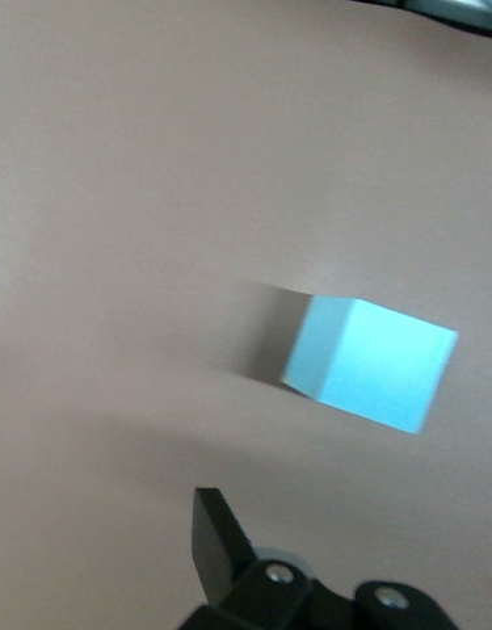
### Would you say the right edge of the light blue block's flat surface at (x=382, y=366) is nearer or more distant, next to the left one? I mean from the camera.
More distant

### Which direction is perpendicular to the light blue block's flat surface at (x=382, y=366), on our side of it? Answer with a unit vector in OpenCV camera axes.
[0.27, 0.05, -0.96]

